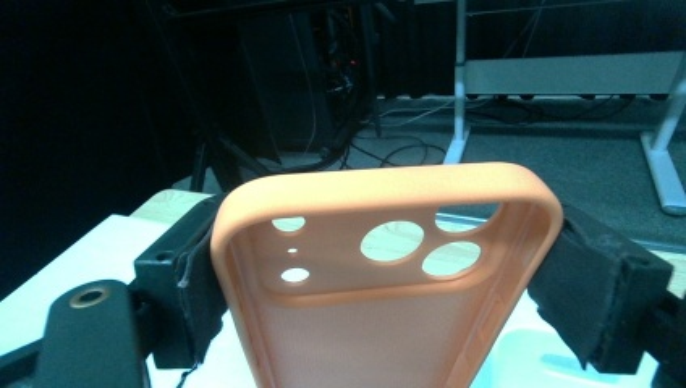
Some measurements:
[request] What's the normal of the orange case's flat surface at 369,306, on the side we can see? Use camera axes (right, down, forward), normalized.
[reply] [0.07, 0.54, -0.84]
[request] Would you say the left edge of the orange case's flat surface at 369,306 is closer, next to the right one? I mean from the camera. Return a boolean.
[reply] True
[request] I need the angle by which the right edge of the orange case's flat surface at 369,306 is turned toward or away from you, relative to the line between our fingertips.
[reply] 4° away.
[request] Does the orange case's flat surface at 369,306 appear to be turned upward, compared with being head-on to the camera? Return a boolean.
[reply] False
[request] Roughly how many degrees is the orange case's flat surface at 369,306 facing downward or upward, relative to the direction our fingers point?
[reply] 15° down.
